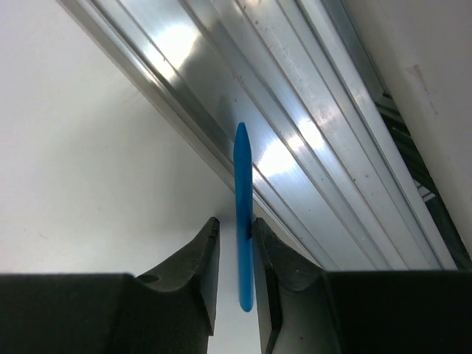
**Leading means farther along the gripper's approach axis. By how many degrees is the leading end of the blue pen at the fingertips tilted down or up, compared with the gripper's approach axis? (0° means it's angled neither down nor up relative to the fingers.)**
up by 63 degrees

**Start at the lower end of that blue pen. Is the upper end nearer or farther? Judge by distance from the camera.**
nearer

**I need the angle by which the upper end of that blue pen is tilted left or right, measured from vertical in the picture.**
left by 1 degree

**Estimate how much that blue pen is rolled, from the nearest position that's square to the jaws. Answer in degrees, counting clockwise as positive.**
-1

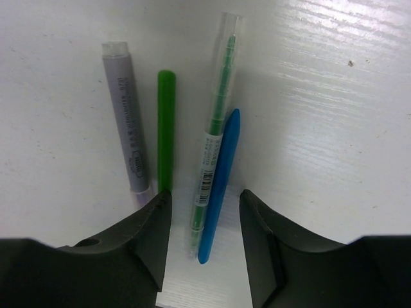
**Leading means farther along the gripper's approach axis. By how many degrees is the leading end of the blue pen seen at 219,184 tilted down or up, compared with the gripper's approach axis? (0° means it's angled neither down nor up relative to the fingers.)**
up by 73 degrees

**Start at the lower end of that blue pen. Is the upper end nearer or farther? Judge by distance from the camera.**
nearer

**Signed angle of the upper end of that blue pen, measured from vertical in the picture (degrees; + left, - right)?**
-12

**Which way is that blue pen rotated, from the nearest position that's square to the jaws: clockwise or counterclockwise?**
clockwise

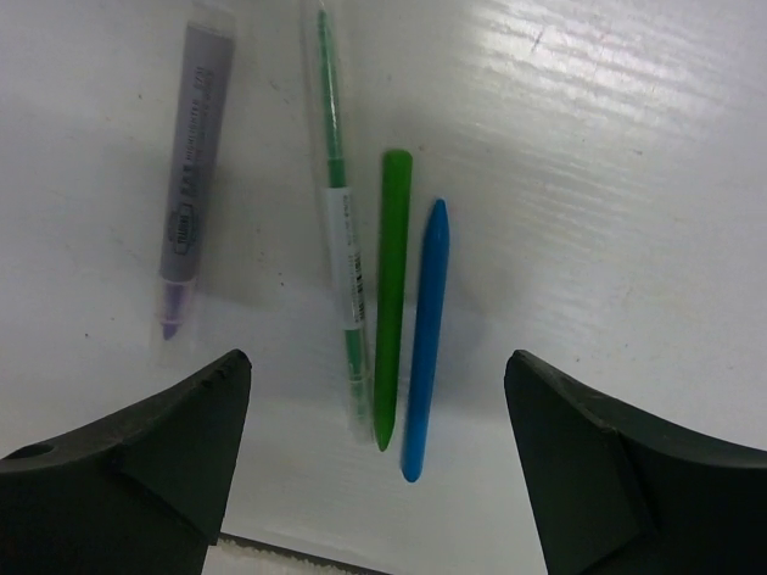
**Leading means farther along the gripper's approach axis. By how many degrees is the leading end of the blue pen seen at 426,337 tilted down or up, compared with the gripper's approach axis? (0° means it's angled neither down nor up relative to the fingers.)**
up by 70 degrees

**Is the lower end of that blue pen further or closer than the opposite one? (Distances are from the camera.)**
further

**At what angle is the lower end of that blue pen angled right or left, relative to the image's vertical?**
left by 6 degrees

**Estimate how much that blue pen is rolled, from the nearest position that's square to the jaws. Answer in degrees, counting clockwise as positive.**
3

